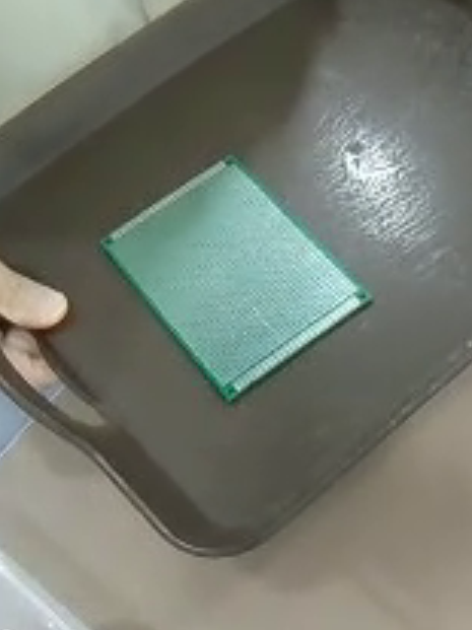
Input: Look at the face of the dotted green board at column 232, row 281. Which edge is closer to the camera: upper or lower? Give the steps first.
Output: Normal (right, down, forward): (-0.24, -0.53, -0.81)
Result: The lower edge.
